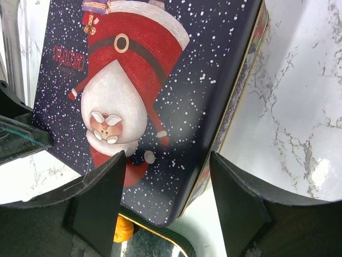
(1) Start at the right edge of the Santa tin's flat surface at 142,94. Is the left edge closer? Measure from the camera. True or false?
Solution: false
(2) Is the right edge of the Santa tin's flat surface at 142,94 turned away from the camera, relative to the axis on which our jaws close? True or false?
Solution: false
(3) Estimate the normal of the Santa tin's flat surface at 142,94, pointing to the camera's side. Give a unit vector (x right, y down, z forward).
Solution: (-0.45, 0.10, -0.89)
